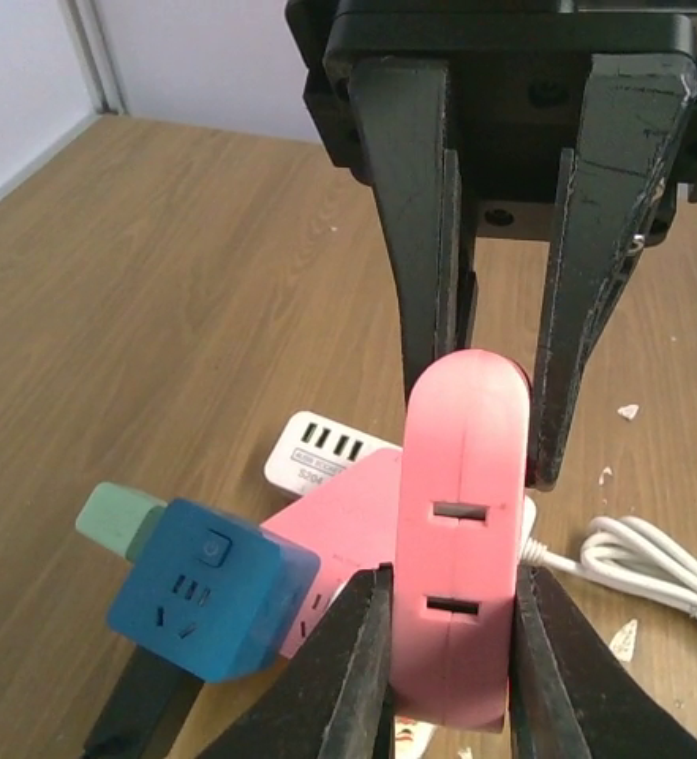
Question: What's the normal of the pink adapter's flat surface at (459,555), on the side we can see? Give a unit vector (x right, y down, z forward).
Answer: x=-0.27, y=-0.02, z=-0.96

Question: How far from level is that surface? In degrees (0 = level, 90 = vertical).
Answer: 43 degrees

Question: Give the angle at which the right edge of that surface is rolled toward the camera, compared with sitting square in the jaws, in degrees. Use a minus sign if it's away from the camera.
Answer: 6

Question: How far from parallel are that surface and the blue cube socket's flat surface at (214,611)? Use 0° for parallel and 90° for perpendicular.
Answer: 19 degrees

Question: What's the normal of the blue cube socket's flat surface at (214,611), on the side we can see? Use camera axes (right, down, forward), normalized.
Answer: x=-0.22, y=-0.34, z=-0.91

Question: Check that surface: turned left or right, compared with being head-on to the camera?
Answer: Left

